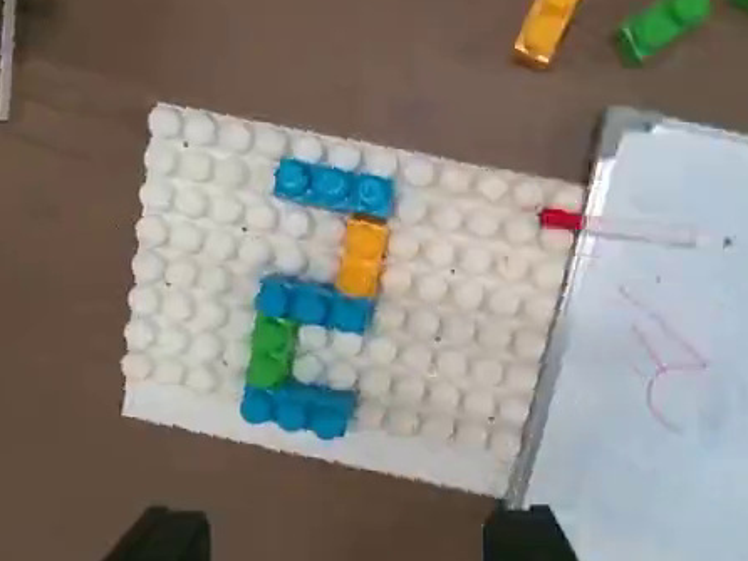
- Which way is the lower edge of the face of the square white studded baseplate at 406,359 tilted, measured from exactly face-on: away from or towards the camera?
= away
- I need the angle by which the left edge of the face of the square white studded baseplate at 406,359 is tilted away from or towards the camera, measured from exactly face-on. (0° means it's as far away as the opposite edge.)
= away by 3 degrees
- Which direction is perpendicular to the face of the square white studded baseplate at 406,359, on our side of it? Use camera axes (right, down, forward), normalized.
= x=-0.10, y=0.14, z=-0.99
